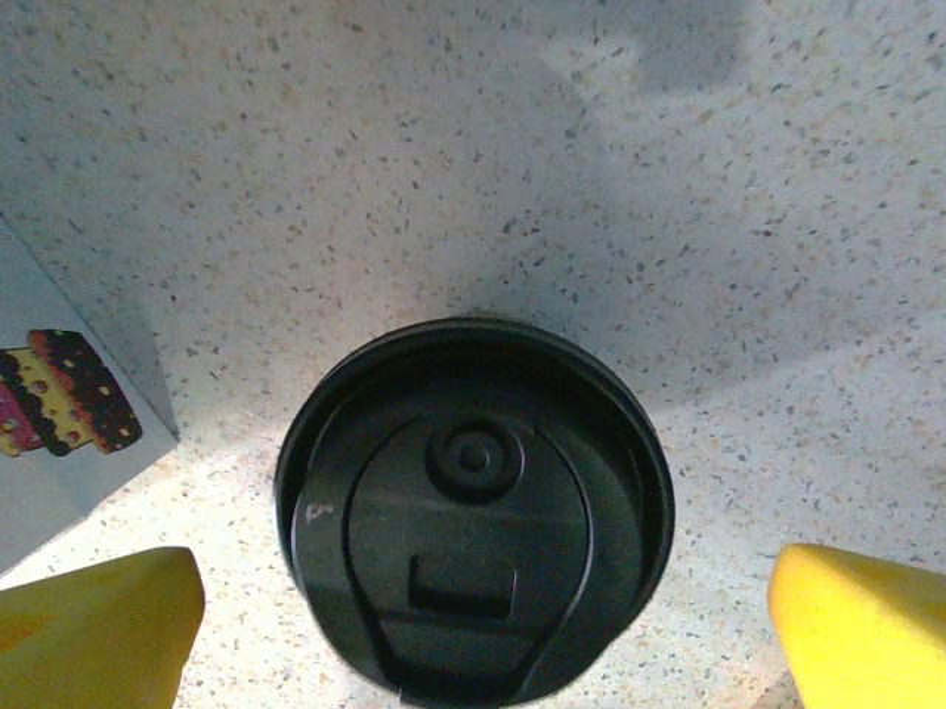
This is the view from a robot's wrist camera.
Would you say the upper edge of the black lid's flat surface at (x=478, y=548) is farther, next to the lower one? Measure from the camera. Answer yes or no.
no

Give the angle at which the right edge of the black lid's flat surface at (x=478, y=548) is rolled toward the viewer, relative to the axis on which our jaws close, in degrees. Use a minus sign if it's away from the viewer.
2

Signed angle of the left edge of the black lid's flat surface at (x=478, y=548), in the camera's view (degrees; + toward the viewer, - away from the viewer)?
-3

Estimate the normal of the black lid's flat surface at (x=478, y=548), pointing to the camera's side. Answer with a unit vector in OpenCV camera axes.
(-0.05, 0.22, -0.97)

